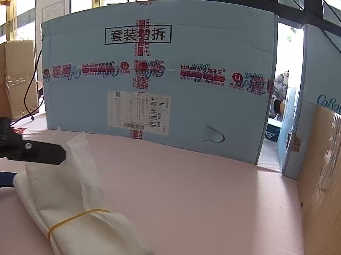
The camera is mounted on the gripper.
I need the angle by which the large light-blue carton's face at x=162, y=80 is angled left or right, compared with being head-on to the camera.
18 degrees left

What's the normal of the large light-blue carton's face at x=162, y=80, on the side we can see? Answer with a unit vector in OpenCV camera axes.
x=-0.28, y=0.20, z=-0.94

